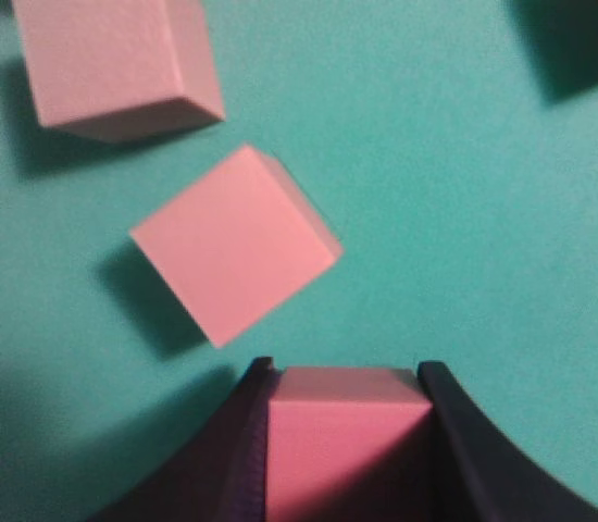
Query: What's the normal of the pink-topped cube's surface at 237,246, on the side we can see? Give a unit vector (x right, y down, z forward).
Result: (-0.15, 0.07, -0.99)
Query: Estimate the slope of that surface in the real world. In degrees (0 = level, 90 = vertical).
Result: 1 degree
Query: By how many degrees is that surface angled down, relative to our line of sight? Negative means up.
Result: 3
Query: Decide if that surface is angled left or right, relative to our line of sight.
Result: left
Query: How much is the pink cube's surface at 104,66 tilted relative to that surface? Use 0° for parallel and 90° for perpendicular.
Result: 1 degree
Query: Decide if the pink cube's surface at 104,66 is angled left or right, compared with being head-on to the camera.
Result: left
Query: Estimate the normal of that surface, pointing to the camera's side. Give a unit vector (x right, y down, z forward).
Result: (-0.14, 0.09, -0.99)
